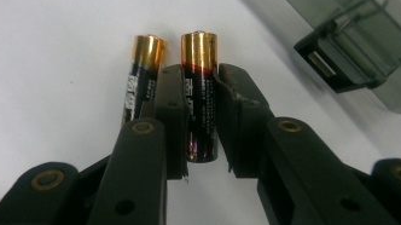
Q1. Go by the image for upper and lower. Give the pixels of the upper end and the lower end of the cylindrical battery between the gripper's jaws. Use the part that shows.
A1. x=198, y=31 and x=203, y=161

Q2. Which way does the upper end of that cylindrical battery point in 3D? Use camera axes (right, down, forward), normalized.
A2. [-0.04, -0.99, -0.14]

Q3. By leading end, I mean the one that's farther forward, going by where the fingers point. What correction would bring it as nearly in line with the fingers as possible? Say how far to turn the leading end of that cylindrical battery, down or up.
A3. Turn it 75 degrees down

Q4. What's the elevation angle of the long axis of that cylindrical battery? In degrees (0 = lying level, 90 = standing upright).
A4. 3 degrees

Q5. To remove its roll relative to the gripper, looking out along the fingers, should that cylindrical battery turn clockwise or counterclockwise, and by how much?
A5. Turn it 3 degrees clockwise

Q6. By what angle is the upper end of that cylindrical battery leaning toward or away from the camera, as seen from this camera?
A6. 5 degrees toward

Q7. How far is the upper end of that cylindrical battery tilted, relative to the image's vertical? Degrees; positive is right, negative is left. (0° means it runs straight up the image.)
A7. -3

